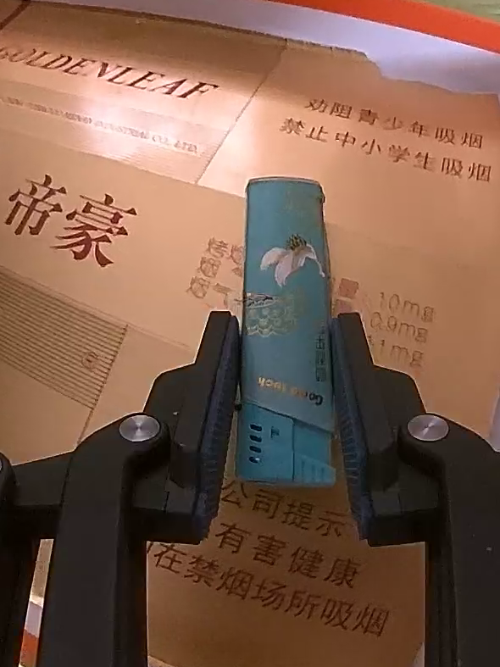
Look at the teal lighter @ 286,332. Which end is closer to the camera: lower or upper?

Lower.

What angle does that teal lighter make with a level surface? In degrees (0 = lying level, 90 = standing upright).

1°.

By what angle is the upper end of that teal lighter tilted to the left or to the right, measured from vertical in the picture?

1° right.

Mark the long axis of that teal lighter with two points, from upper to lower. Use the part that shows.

288,177 and 283,486

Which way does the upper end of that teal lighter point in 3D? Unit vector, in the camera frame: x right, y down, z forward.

[0.05, -0.95, 0.32]

